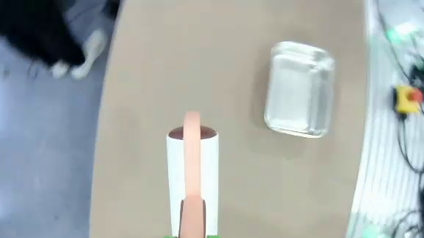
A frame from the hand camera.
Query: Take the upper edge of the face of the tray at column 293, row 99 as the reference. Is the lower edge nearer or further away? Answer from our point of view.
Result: Nearer
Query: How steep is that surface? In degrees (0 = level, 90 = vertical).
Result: 1°
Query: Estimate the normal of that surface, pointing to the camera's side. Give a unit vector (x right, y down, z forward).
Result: x=-0.02, y=-0.12, z=-0.99
